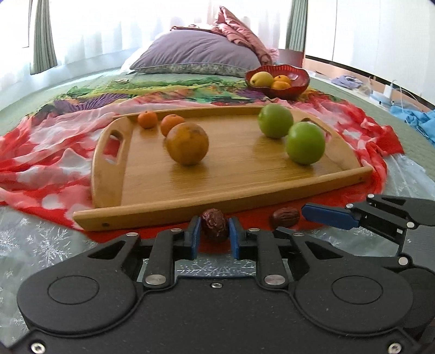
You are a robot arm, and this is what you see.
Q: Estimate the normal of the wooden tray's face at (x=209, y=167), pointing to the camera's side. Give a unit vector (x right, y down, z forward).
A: x=0.05, y=-0.78, z=-0.62
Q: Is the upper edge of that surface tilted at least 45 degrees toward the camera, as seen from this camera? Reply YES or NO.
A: NO
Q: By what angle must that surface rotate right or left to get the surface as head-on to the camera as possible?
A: Turn it left by 3 degrees.
